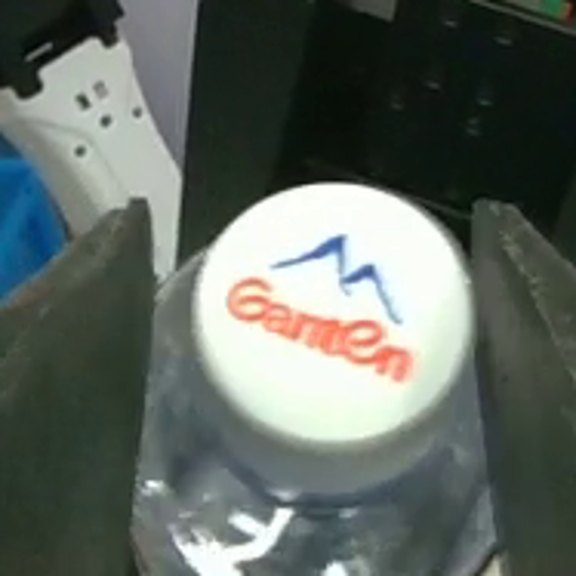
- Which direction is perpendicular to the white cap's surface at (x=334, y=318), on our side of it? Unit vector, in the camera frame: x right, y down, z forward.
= (-0.05, -0.38, -0.92)
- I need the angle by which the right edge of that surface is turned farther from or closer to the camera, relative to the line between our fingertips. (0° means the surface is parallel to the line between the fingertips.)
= 1° farther
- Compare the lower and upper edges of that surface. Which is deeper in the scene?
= Upper
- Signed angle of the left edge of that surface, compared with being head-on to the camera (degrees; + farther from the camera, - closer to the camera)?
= 1
